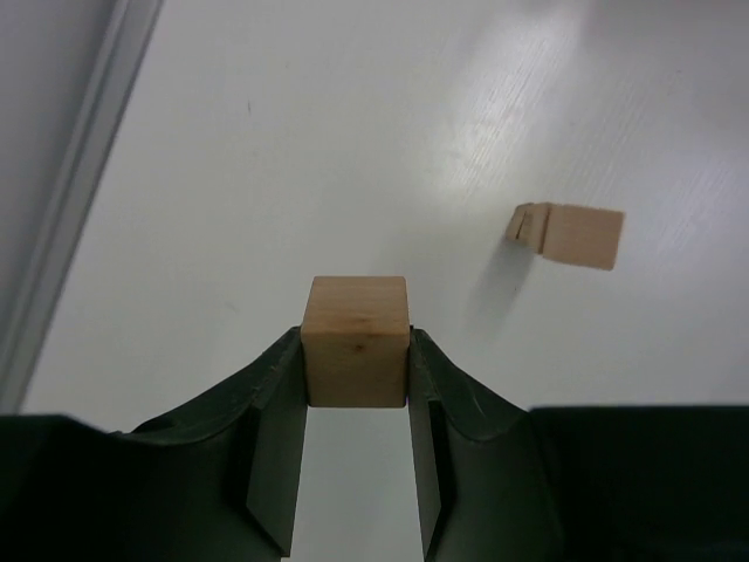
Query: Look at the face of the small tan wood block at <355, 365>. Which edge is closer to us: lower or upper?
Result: The upper edge.
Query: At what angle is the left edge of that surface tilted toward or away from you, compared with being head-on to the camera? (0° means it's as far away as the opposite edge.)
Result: Away from me by 7 deg.
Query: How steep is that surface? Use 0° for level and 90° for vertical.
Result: 20 deg.
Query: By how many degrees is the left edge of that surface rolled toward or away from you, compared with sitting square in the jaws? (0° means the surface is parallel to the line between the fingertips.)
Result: Away from me by 3 deg.
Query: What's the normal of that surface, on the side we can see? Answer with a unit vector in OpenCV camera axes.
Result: (-0.06, 0.44, -0.90)
